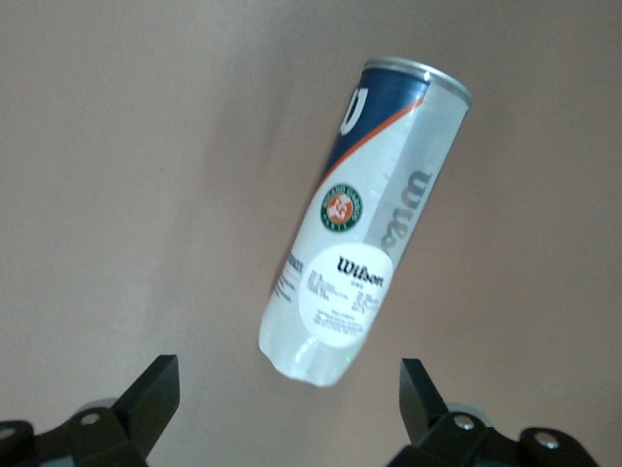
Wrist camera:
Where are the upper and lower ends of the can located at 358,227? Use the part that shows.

419,63 and 300,382

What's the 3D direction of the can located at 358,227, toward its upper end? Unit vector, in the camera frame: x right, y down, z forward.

[0.32, -0.93, -0.18]

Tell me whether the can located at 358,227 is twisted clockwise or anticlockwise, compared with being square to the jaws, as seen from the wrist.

Clockwise.

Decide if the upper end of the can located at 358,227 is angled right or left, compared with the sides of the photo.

Right.

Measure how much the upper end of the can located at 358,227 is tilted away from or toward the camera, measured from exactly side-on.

Toward by 8 deg.

